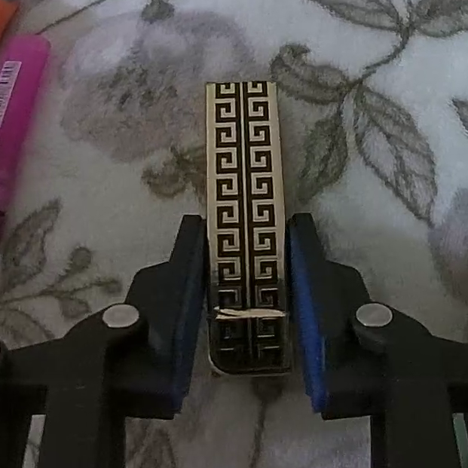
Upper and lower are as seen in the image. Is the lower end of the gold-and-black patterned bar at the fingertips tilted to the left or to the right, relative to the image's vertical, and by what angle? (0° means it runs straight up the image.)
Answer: 2 degrees right
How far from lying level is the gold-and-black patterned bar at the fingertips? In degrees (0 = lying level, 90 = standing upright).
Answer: 3 degrees
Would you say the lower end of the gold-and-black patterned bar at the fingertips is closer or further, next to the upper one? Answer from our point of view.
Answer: closer
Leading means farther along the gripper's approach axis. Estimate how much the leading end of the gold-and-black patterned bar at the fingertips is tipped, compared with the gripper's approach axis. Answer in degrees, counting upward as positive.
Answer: 47
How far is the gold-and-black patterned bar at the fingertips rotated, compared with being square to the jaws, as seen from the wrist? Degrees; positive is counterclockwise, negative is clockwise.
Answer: 2
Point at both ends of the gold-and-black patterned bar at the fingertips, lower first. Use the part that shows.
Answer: column 250, row 375 and column 241, row 80
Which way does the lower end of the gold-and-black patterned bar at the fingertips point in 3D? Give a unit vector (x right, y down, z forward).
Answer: x=0.02, y=0.98, z=-0.21
